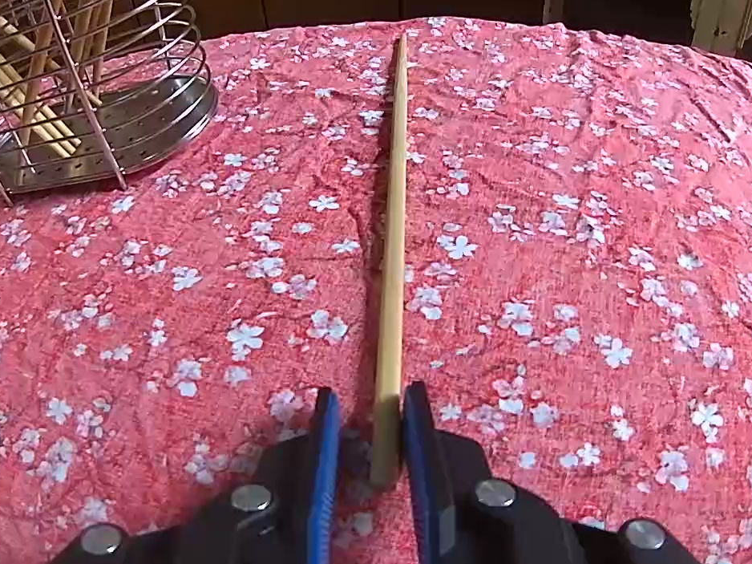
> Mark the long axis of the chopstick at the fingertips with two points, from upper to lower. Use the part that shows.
<402, 35> and <381, 488>
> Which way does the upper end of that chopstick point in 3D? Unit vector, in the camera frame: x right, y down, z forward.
(0.06, -0.76, 0.65)
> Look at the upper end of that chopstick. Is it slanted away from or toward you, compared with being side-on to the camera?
away
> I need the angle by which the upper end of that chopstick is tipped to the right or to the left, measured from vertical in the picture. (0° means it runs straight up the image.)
right by 3 degrees
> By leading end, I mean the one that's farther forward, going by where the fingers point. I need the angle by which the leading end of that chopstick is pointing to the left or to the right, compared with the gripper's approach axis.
right by 4 degrees
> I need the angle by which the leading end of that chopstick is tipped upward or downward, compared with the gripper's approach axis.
up by 35 degrees
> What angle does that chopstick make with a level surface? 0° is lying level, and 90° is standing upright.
1 degree
